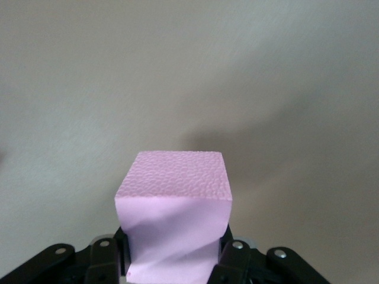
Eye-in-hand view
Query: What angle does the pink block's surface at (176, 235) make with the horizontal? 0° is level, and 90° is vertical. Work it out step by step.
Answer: Normal (right, down, forward): x=0.00, y=0.42, z=-0.91
Up: x=0.04, y=0.13, z=-0.99
Result: 18 degrees
